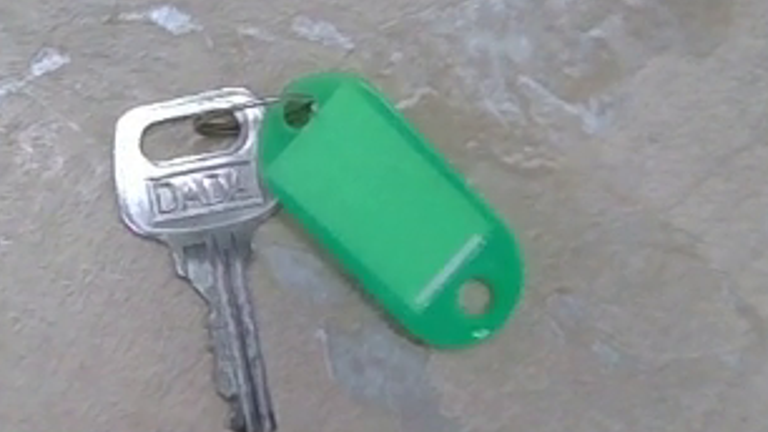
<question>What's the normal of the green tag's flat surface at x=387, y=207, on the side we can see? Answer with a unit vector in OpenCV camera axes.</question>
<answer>x=0.20, y=0.01, z=-0.98</answer>
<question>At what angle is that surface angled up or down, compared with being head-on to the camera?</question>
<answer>0 degrees</answer>
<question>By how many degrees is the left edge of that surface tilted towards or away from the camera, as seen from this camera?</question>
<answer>Towards the camera by 12 degrees</answer>
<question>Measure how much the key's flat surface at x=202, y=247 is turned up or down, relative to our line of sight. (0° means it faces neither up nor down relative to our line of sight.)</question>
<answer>Down by 3 degrees</answer>
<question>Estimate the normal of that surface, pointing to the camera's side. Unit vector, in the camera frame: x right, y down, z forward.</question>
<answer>x=0.14, y=0.02, z=-0.99</answer>
